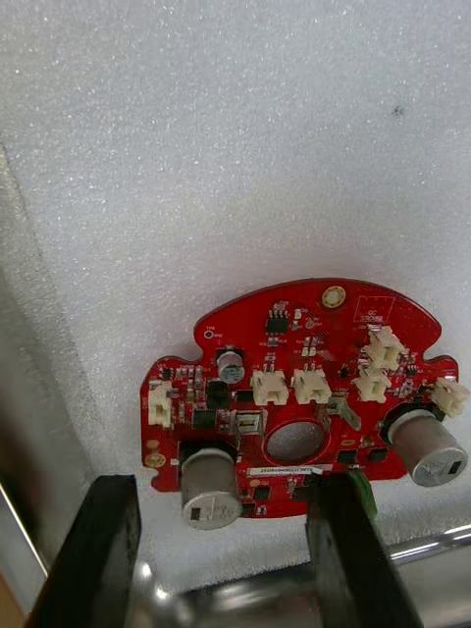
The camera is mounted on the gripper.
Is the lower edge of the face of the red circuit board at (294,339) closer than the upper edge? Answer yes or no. No.
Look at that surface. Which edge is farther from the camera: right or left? Right.
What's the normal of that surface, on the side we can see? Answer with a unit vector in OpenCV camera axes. (0.16, 0.49, -0.86)
